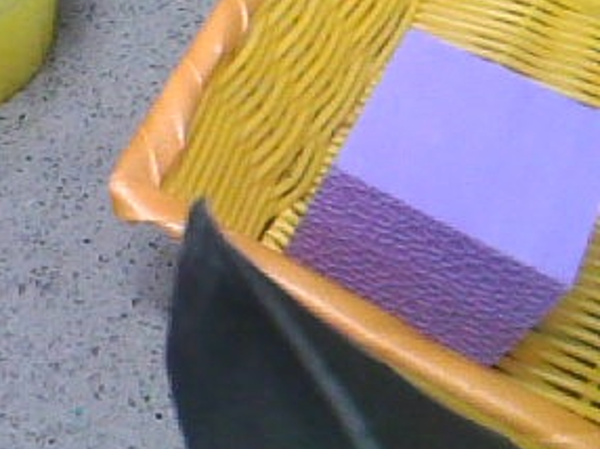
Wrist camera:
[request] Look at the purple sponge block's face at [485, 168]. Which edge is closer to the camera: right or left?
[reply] Left.
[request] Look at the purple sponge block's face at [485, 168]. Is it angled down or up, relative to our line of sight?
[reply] Up.
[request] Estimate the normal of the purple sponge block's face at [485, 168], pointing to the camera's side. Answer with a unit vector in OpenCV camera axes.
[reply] x=0.28, y=-0.51, z=-0.81
